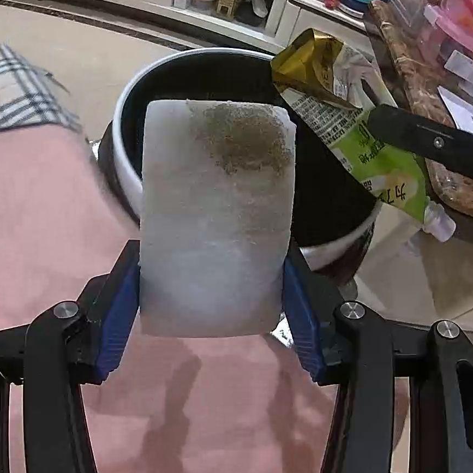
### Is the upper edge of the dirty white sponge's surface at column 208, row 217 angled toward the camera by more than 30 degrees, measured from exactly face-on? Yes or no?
No.

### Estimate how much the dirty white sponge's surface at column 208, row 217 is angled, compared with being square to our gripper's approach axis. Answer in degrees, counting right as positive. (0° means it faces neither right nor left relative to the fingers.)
1

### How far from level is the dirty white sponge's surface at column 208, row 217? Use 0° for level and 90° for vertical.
45 degrees.

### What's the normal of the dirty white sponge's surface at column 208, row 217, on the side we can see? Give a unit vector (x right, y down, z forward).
(0.12, 0.28, -0.95)

